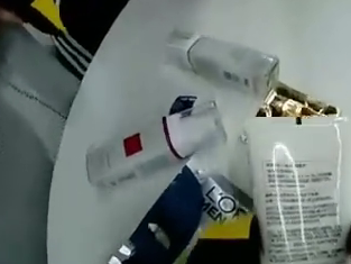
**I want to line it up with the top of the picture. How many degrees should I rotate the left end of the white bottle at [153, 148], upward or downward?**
Turn it 23° up

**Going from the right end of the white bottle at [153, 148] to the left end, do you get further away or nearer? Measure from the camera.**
Further away

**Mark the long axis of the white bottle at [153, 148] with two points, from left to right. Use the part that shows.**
[88, 177] and [222, 120]

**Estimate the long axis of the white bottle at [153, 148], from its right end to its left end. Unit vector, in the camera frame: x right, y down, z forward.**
x=-0.92, y=0.36, z=0.15

